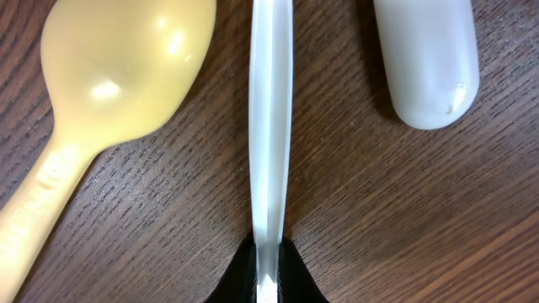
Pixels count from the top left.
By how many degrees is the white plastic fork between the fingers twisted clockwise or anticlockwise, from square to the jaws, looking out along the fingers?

0°

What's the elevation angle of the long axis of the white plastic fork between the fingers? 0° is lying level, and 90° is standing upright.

1°

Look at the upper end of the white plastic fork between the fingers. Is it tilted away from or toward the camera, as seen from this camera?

Toward the camera

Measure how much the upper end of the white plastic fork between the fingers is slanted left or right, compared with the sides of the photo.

Right by 1°

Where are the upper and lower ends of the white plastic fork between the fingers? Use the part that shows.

[271, 0] and [266, 302]

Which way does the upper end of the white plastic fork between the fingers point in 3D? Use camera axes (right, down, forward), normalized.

(0.02, -0.94, -0.34)

